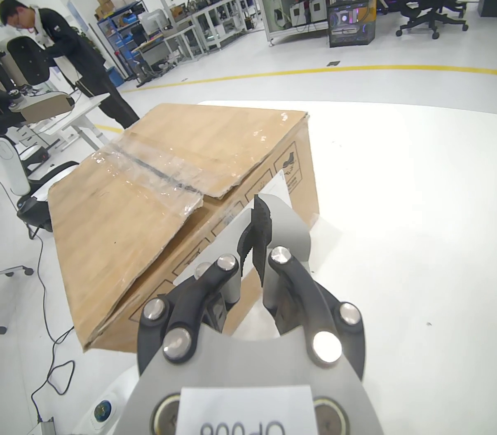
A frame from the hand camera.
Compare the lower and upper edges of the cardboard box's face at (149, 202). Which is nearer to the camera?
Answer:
the lower edge
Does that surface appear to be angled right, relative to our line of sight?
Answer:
no
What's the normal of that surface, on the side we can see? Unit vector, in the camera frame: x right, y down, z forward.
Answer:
[-0.33, -0.56, -0.76]
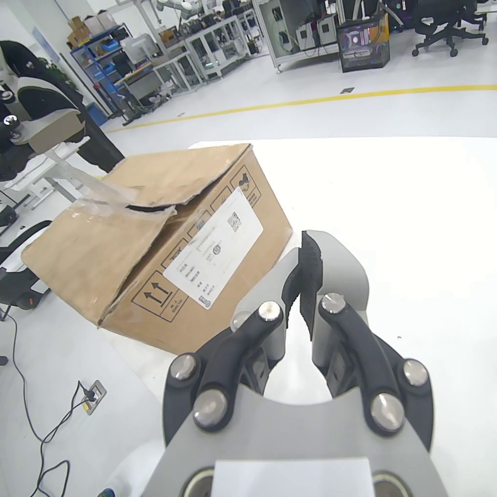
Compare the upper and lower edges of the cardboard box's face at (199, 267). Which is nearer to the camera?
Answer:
the upper edge
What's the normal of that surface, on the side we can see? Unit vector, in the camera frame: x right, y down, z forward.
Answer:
[0.73, 0.15, -0.67]
